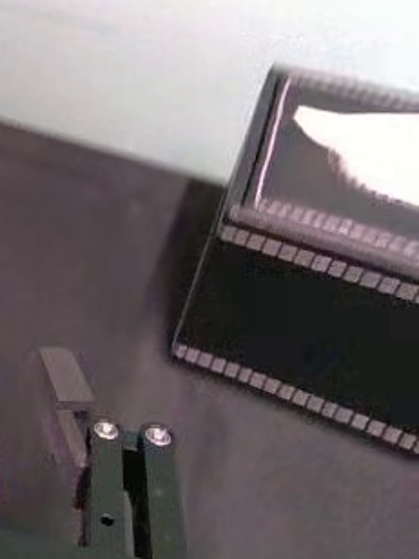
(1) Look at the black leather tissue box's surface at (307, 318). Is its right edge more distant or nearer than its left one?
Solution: nearer
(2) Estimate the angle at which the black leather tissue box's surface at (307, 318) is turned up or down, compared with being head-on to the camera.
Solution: 44° down
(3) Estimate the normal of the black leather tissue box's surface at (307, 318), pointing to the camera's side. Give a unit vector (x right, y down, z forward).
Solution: (-0.20, 0.66, -0.73)
